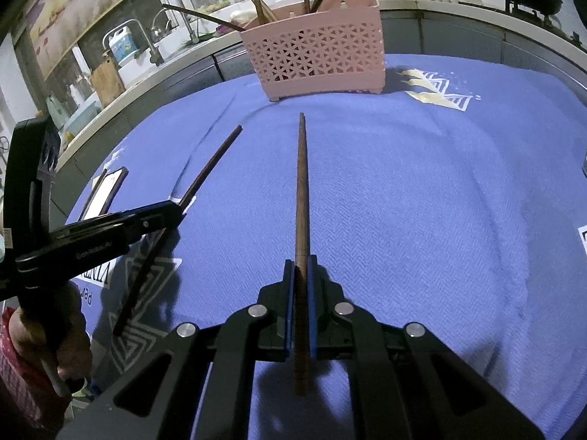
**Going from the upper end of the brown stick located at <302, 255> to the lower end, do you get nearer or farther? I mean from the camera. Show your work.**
Ends: lower <300, 395>; upper <302, 112>
Axis, upper to lower (right, down, forward): x=-0.03, y=0.83, z=-0.56
Result: Nearer.

